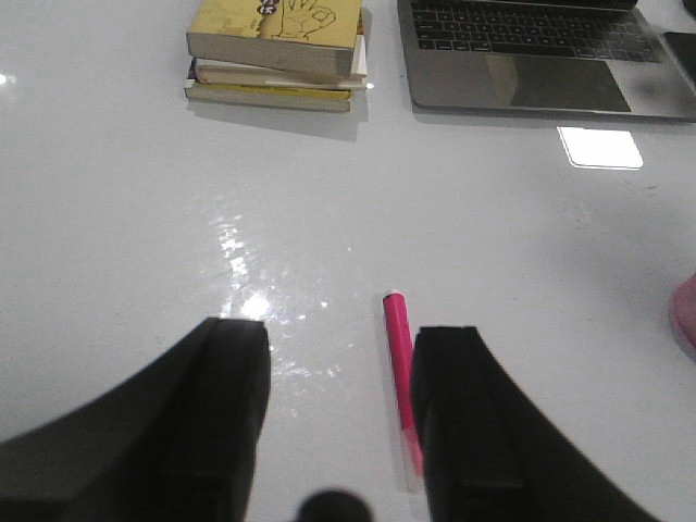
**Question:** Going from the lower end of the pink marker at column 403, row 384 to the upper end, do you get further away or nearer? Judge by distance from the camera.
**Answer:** Further away

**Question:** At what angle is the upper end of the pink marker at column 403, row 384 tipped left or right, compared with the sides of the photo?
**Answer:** 6° left

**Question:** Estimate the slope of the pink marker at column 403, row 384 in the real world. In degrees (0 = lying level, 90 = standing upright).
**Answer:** 8°

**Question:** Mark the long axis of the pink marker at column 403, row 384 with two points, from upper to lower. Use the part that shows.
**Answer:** column 393, row 290 and column 414, row 488

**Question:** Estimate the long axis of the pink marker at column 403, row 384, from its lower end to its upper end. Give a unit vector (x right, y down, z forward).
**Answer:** (-0.05, -0.90, 0.44)

